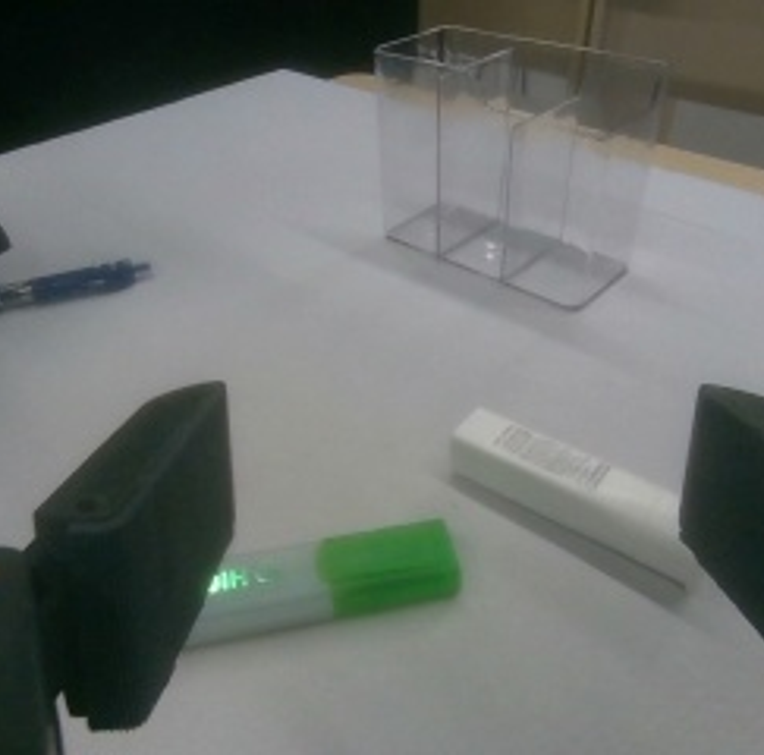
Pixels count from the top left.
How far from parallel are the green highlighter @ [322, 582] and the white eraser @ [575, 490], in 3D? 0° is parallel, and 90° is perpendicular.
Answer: 53°
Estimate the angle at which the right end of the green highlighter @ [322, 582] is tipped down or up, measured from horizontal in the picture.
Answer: up by 11°
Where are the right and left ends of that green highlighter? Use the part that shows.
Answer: [455, 556] and [182, 609]
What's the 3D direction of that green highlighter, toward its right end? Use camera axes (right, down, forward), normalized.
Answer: [0.98, -0.14, 0.15]
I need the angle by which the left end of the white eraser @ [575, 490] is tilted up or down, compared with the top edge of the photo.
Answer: up by 26°
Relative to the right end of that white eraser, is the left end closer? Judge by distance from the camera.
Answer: no
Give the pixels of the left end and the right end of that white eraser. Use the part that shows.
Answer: [456, 431] and [708, 555]
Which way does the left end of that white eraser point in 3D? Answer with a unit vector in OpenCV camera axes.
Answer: [-0.75, -0.36, 0.56]
